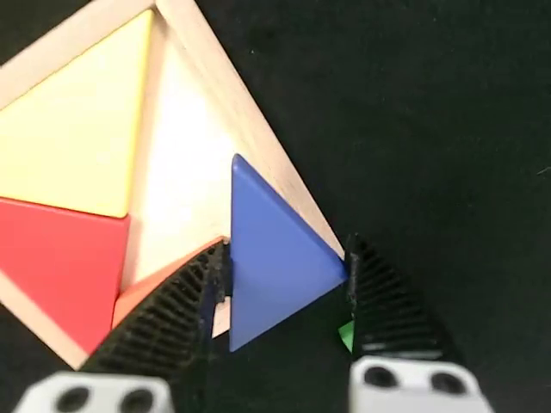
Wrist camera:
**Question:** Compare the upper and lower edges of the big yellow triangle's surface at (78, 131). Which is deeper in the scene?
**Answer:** The lower edge

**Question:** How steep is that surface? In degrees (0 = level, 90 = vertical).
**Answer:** 1 degree

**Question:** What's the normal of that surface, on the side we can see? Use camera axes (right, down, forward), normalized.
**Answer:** x=0.13, y=0.36, z=-0.92

